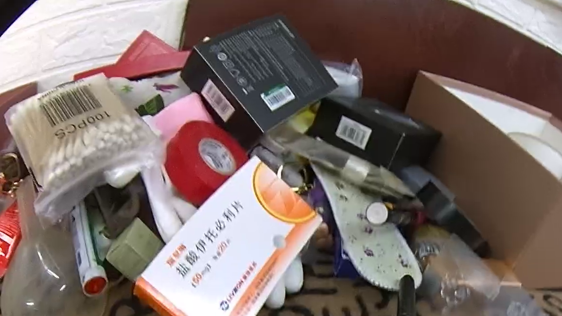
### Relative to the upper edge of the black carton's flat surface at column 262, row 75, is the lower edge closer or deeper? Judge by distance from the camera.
closer

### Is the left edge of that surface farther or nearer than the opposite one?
nearer

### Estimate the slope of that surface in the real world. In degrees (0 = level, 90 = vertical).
47°

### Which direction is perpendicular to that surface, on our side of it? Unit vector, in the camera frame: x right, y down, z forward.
(0.46, -0.35, -0.81)

